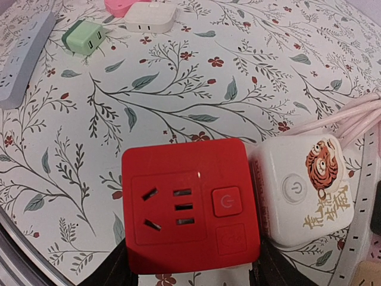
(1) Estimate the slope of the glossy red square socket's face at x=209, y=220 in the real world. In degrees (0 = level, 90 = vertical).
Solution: 1 deg.
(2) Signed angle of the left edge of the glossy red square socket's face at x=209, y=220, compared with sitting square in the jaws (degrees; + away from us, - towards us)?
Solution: -2
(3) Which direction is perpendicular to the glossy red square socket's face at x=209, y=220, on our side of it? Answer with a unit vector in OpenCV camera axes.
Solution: (0.01, -0.33, -0.94)
